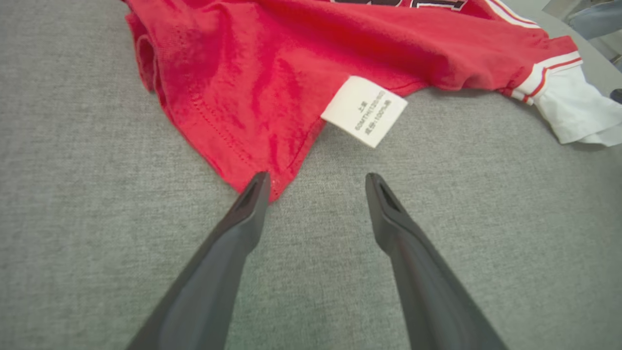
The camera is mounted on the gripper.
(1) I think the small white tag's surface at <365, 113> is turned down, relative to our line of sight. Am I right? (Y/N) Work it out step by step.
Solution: Normal (right, down, forward): x=-0.30, y=-0.21, z=-0.93
Result: N
